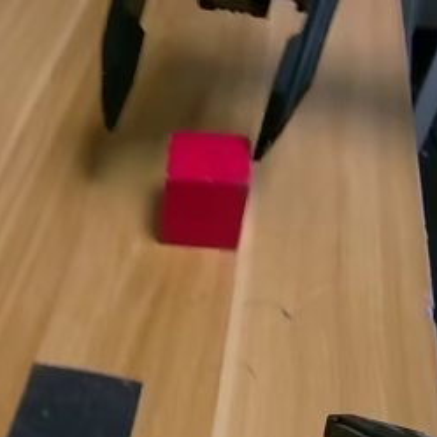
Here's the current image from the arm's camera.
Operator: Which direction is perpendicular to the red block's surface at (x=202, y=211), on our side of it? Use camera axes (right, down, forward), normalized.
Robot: (-0.05, 0.58, -0.81)
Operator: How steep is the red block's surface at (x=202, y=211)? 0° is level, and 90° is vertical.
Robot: 90°.
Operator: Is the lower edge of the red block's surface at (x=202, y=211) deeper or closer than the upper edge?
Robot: Deeper.
